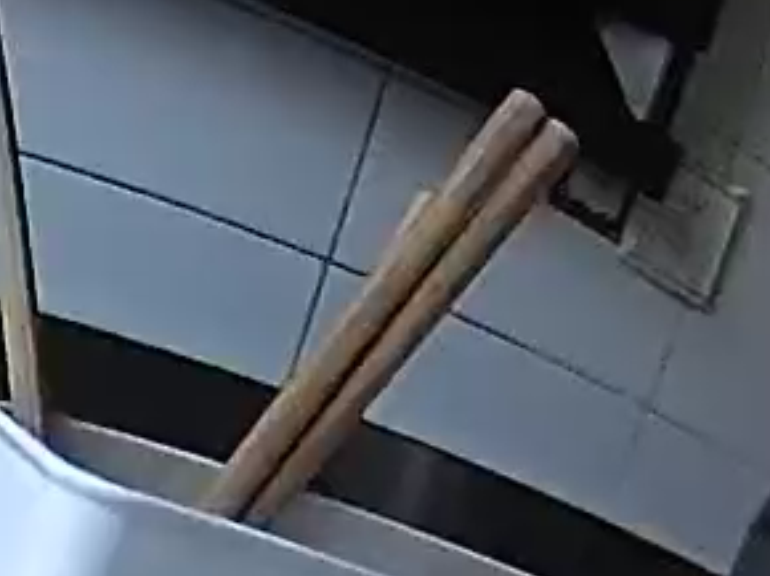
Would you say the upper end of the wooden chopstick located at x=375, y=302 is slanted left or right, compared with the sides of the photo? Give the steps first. Ends: upper x=532, y=95; lower x=213, y=512
Result: Right.
